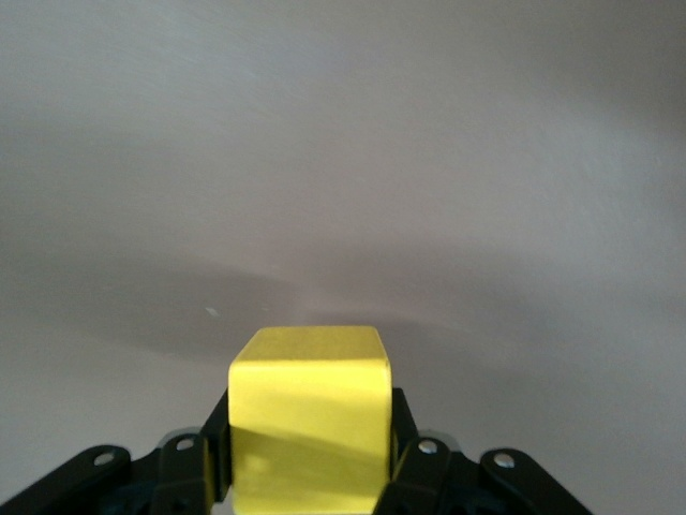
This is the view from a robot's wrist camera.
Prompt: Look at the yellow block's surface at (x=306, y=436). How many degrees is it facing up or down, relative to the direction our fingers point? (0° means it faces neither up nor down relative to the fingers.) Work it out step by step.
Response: Normal (right, down, forward): (0.06, 0.01, -1.00)
Fingers: (0.00, -0.11, 0.99)
Result: up by 6 degrees

